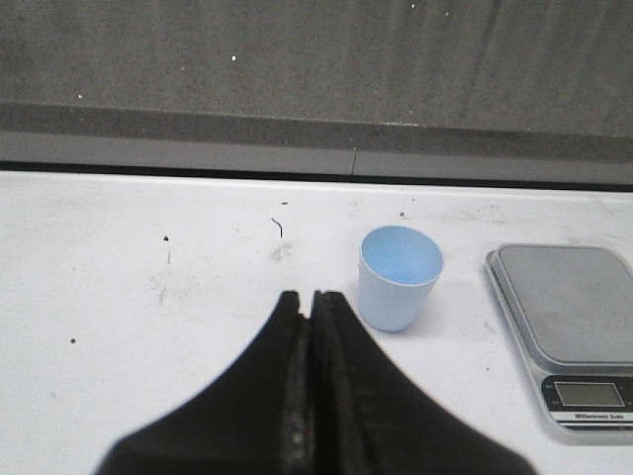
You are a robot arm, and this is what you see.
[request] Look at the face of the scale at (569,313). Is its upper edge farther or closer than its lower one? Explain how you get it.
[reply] Normal (right, down, forward): [0.08, -0.70, -0.71]
Result: farther
